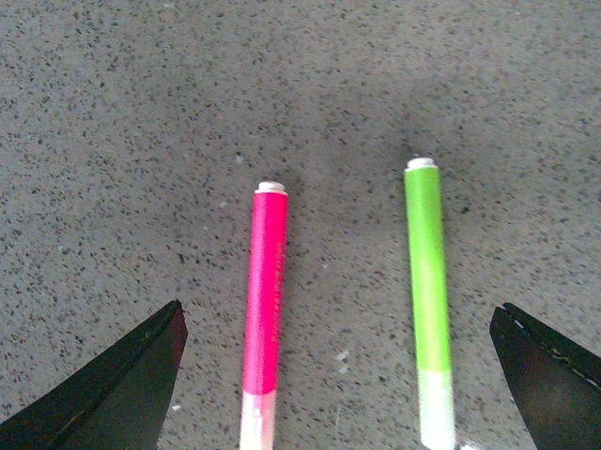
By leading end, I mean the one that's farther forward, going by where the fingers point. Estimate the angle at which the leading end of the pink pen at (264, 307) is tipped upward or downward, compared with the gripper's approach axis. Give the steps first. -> Ends: upper (272, 182); lower (255, 449)
Axis, lower to upper (right, down, forward): [0.06, -0.99, 0.08]
Fingers: [0.01, -0.49, 0.87]
Result: up by 56 degrees
